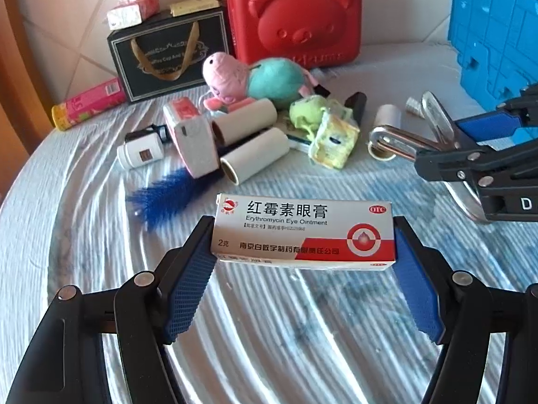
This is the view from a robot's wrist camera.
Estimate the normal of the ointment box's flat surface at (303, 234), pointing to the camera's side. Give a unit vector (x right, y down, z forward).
[-0.13, -0.35, -0.93]
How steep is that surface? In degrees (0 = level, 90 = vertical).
17 degrees
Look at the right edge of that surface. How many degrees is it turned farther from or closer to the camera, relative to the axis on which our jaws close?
closer to the camera by 2 degrees
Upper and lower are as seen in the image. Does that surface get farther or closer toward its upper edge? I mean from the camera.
farther
